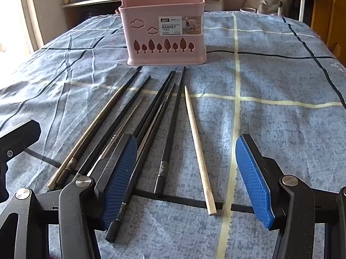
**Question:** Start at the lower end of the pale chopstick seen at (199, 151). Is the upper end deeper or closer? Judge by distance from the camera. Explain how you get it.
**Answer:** Ends: upper (184, 86); lower (212, 215)
Axis, lower to upper (right, down, forward): (-0.07, -0.67, 0.73)
Result: deeper

